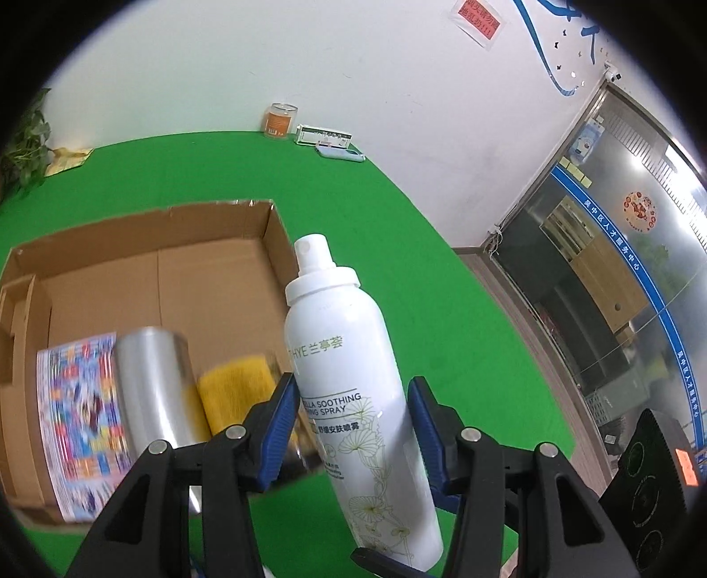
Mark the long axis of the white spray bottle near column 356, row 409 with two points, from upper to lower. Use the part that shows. column 309, row 234 and column 410, row 576
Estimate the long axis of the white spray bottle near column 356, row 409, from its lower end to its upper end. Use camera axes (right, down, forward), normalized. x=-0.27, y=-0.94, z=0.19
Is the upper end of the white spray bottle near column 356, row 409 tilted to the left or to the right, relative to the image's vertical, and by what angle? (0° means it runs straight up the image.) 17 deg to the left
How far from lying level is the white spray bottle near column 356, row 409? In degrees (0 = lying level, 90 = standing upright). 20 deg
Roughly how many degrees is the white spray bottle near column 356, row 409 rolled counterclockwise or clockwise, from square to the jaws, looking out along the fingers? 17 deg counterclockwise
